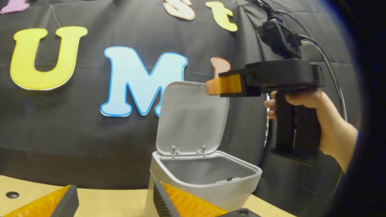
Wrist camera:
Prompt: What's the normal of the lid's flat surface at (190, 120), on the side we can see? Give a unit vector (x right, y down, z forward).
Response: [0.52, 0.08, -0.85]

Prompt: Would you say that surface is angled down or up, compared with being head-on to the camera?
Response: down

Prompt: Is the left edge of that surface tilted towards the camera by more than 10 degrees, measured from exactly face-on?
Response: yes

